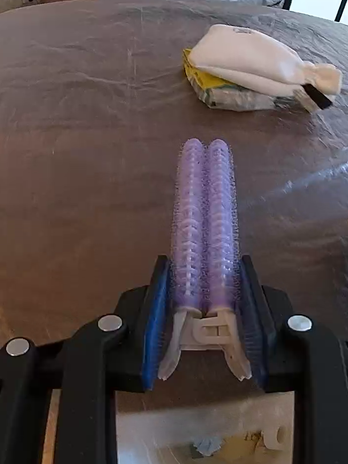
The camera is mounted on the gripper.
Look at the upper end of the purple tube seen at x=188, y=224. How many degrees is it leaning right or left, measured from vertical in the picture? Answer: 1° right
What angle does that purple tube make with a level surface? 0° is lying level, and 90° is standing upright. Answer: 2°
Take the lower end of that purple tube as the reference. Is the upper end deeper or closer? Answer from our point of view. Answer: deeper
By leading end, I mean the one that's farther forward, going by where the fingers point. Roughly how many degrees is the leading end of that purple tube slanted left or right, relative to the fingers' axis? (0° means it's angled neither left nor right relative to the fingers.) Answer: 0°
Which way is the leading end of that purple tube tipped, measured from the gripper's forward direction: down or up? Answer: up
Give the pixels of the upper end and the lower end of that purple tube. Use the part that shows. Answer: x=191, y=138 and x=186, y=310
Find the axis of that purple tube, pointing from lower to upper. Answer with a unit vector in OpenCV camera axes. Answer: x=0.05, y=-0.85, z=0.52
